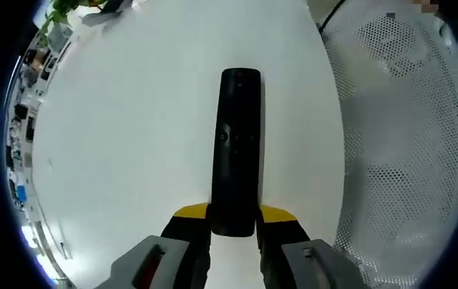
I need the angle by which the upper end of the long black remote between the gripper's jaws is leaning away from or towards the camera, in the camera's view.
1 degree away
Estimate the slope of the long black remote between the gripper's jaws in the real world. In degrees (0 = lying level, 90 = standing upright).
2 degrees
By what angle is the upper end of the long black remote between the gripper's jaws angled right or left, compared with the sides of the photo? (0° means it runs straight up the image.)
4 degrees right
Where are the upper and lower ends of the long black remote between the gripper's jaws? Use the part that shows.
[243, 68] and [231, 236]
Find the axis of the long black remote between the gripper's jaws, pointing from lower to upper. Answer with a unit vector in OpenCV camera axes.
(0.08, -1.00, 0.06)
